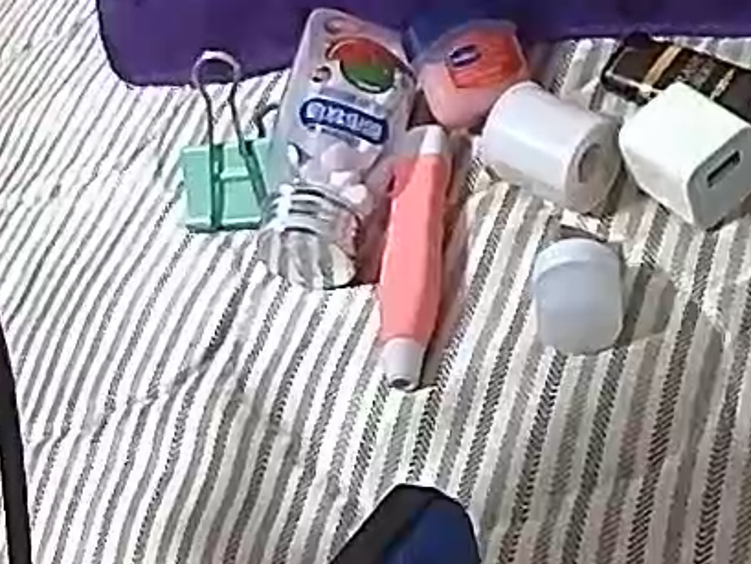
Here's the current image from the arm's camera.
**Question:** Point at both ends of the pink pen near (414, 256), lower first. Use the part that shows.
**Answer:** (400, 387) and (433, 125)

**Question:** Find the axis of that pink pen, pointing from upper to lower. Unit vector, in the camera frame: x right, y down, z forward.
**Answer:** x=-0.13, y=0.84, z=-0.53

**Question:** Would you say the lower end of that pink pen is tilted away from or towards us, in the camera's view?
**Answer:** towards us

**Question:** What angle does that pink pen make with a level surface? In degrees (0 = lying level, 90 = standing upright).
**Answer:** 1 degree

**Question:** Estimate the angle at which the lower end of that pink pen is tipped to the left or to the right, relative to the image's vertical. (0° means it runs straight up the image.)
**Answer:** to the left by 7 degrees

